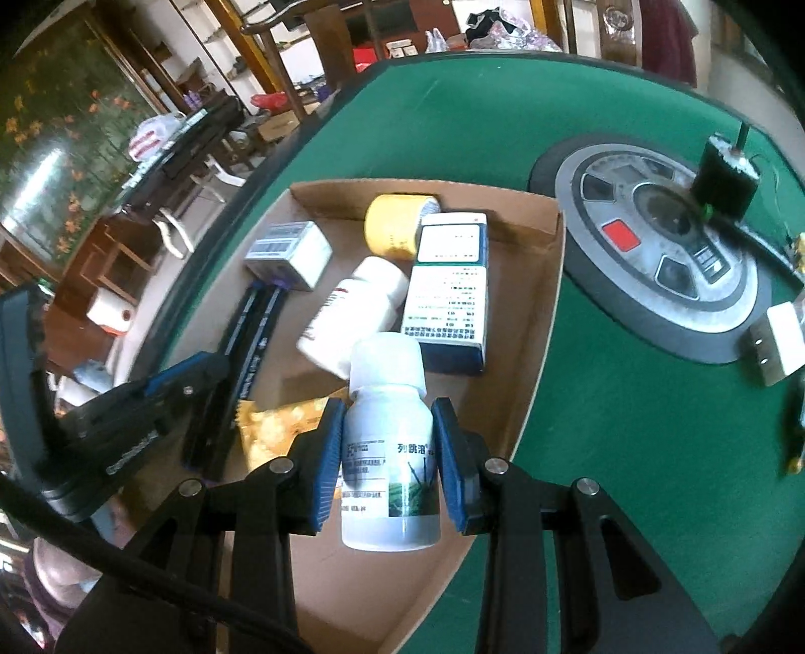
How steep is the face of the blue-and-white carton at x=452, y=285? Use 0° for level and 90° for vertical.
3 degrees
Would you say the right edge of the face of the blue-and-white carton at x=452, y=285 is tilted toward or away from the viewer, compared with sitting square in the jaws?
toward the viewer
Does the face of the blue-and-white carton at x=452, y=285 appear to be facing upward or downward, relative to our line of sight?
upward
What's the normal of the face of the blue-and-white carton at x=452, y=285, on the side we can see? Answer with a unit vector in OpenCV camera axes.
x=-0.22, y=-0.41, z=-0.89
